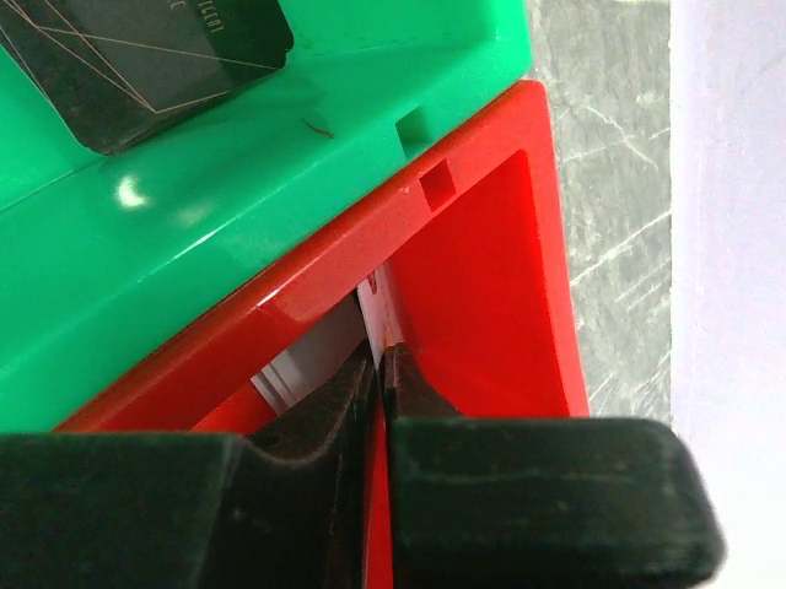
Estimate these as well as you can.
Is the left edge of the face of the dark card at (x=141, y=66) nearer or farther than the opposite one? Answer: nearer
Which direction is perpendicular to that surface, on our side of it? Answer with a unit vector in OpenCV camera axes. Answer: x=0.61, y=0.29, z=-0.74
